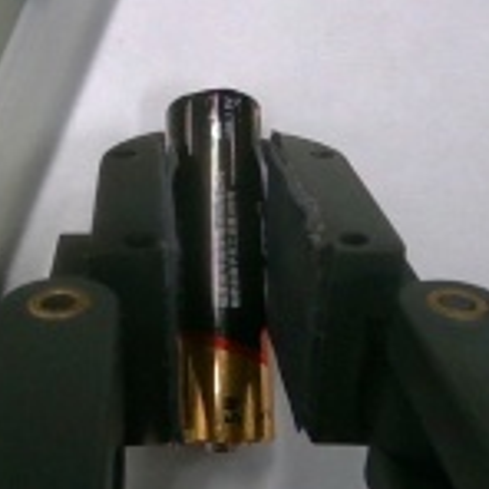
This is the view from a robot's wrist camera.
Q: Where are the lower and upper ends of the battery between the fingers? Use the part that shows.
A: (227, 447) and (212, 90)
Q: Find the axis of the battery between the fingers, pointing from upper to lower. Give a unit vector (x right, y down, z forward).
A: [0.05, 0.98, -0.18]
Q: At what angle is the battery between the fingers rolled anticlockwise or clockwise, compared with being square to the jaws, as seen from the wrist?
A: 2 deg anticlockwise
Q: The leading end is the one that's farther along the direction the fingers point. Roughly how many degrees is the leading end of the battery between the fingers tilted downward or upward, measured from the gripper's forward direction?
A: 63 deg up
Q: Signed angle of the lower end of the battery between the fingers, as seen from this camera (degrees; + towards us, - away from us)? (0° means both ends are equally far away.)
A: 9
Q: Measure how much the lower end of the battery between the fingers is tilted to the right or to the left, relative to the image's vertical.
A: 2 deg right
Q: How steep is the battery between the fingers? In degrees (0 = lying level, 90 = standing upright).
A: 3 deg
